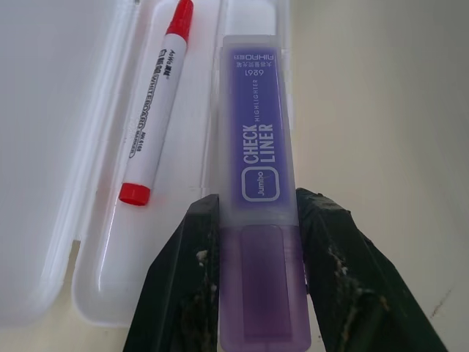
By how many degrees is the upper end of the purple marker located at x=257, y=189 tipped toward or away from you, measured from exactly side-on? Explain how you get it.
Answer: Ends: upper x=248, y=34; lower x=267, y=351
Axis, lower to upper (right, down, forward): (-0.03, -0.93, 0.38)
Result: 25° away from me
